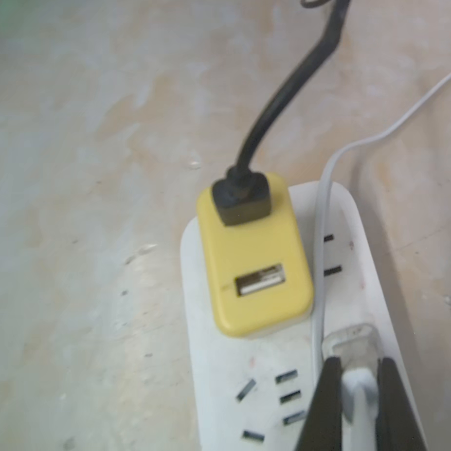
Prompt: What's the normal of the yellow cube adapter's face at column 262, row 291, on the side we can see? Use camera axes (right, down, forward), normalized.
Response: x=-0.19, y=-0.22, z=-0.96

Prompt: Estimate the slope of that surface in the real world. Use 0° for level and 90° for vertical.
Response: 2°

